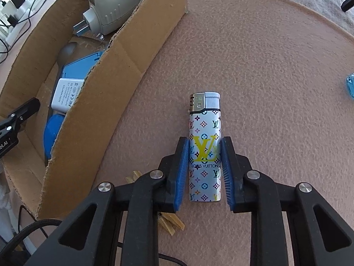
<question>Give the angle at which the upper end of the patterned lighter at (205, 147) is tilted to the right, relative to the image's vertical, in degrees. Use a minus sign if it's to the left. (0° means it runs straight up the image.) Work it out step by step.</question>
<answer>Ends: upper (204, 91); lower (205, 201)
Result: -1</answer>
